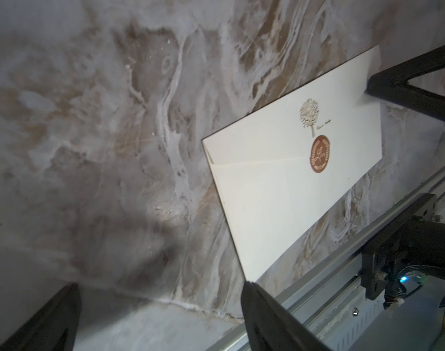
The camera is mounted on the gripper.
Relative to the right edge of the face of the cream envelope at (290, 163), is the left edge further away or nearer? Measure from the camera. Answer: nearer
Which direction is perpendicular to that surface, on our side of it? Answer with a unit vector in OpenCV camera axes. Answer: x=0.67, y=0.10, z=-0.74
